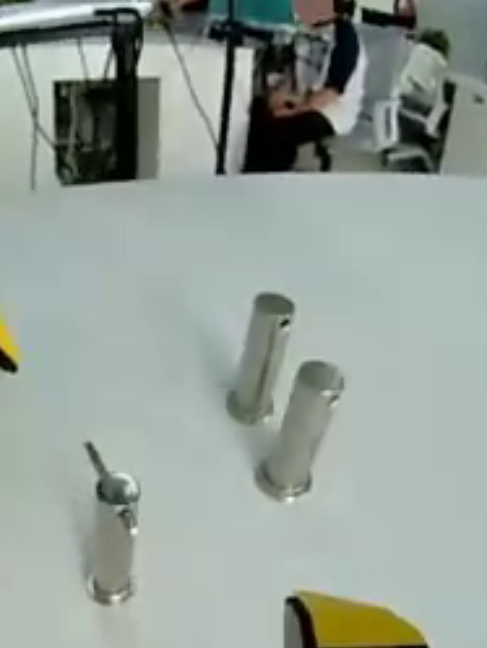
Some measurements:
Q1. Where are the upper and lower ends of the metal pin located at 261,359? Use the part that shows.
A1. 276,293 and 244,423

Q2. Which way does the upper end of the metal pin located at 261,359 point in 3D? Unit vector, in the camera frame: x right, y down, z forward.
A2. (0.17, -0.83, -0.53)

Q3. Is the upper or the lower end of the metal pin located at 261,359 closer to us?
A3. The upper end.

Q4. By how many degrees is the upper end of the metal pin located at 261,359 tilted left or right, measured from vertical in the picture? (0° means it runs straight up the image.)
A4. Right by 14 deg.

